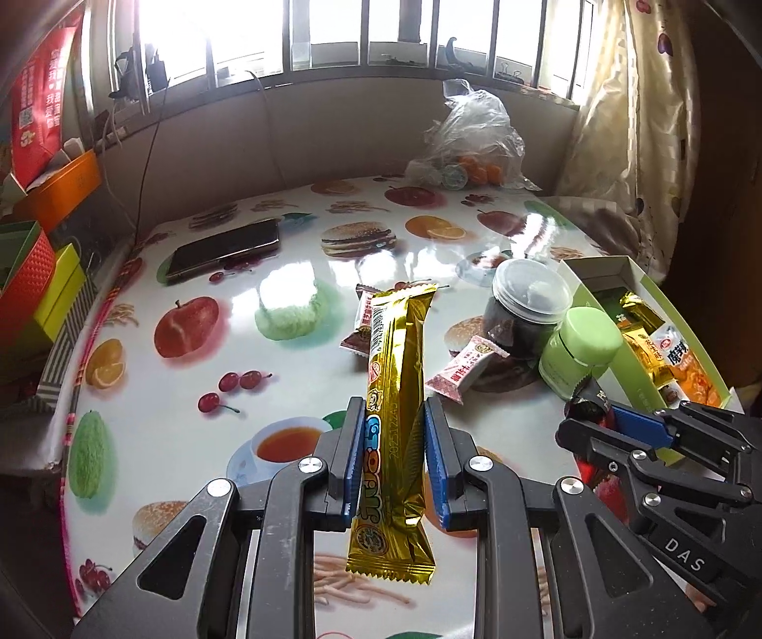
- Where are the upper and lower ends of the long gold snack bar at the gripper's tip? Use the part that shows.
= (398, 282) and (389, 582)
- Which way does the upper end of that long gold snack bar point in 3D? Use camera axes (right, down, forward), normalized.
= [0.05, -0.88, 0.48]
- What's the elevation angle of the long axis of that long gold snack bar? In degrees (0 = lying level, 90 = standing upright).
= 15 degrees
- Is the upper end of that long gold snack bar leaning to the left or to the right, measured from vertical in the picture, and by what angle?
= 2 degrees right
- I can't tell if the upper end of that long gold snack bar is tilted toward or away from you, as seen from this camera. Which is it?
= away
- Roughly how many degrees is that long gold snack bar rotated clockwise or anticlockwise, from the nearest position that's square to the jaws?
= 3 degrees clockwise
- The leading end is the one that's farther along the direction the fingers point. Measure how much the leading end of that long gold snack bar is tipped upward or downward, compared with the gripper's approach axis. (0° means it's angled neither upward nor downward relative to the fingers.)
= 48 degrees up
